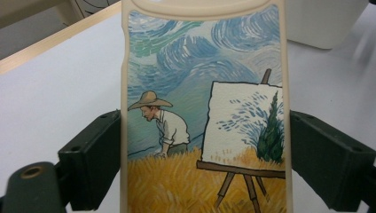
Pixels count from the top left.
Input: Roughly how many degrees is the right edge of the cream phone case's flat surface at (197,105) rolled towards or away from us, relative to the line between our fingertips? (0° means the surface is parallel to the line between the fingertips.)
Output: 1 deg towards us
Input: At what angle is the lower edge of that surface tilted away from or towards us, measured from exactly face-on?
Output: 5 deg towards us
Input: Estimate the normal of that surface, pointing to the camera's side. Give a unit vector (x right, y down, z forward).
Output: x=-0.02, y=-0.09, z=-1.00
